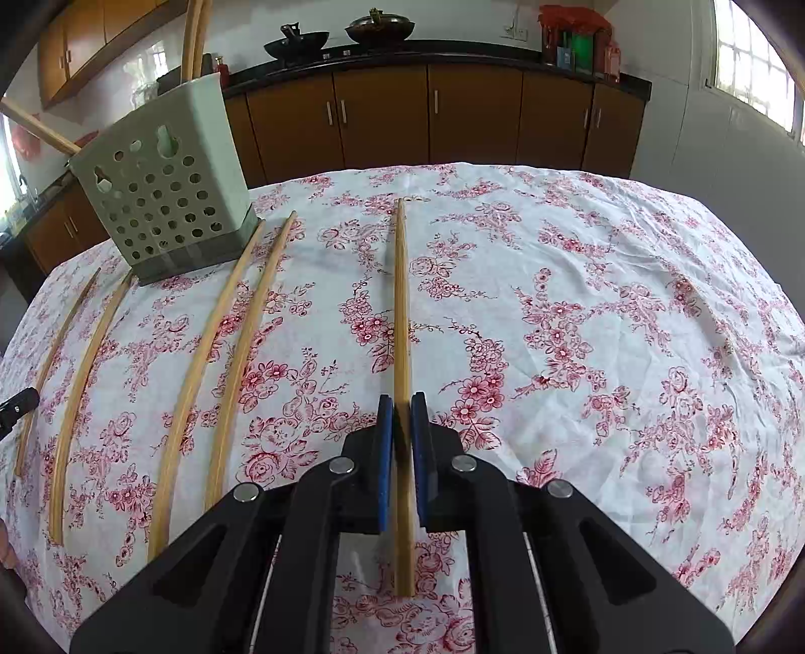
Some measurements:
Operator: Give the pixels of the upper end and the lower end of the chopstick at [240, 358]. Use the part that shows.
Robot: [294, 210] and [211, 511]
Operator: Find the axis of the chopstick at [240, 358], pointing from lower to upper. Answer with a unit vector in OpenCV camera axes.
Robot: [-0.05, -0.77, 0.64]
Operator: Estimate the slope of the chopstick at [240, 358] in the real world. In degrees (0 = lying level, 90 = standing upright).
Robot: 1 degree
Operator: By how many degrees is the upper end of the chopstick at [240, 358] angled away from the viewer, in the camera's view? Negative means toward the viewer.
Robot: 39
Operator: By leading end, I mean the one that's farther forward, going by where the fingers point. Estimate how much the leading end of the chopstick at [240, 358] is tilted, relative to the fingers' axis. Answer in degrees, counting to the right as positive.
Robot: -4
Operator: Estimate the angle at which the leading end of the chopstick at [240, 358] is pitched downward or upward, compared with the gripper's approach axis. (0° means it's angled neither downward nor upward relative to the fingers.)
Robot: up by 36 degrees
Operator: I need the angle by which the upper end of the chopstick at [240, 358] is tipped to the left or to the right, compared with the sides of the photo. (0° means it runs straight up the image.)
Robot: right by 15 degrees
